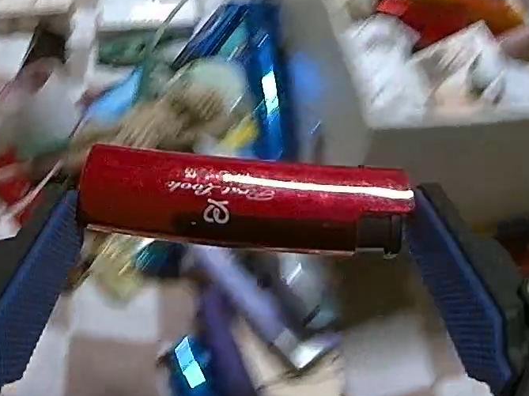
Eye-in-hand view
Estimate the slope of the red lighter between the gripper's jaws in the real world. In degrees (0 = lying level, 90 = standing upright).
6 degrees.

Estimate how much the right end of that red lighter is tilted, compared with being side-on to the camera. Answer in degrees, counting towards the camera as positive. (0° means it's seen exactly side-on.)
3

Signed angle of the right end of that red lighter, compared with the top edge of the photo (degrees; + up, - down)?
-7

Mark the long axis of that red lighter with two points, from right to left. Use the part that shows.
(412, 219) and (79, 179)

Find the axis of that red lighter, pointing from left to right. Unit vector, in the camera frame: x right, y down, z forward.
x=0.99, y=0.11, z=-0.02

